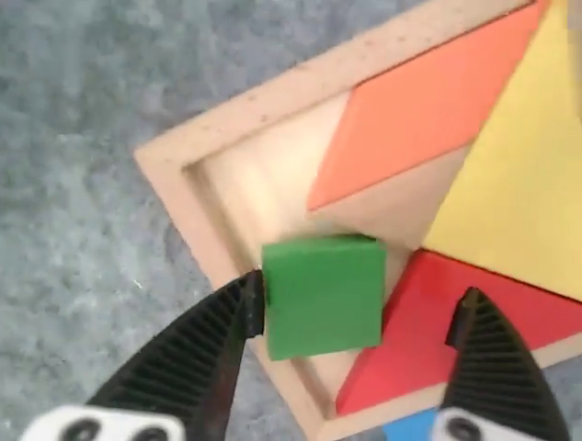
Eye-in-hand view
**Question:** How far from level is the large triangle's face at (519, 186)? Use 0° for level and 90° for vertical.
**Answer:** 1 deg

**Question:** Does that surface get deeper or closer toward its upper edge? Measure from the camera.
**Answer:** closer

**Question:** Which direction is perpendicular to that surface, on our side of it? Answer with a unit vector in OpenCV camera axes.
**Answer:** (0.02, 0.33, -0.94)

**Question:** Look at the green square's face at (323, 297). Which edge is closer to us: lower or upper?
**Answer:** the upper edge

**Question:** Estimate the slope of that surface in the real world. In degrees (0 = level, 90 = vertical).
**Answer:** 2 deg

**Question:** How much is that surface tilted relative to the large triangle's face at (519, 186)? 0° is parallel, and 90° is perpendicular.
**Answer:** 2 deg

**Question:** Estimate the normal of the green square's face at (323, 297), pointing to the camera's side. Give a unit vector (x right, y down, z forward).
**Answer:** (0.05, 0.32, -0.94)

